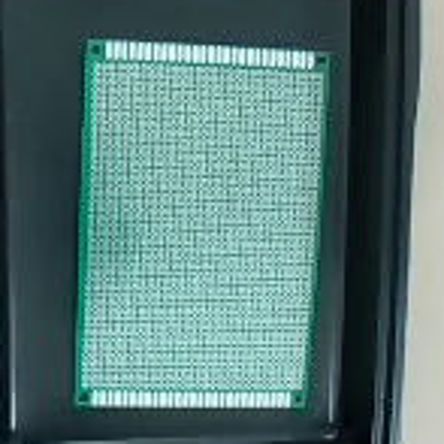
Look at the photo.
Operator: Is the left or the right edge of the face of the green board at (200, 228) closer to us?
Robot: Left
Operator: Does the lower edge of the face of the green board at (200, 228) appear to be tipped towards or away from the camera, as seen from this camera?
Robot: Away
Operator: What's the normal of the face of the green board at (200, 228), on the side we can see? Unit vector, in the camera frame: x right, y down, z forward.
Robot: (0.20, 0.14, -0.97)
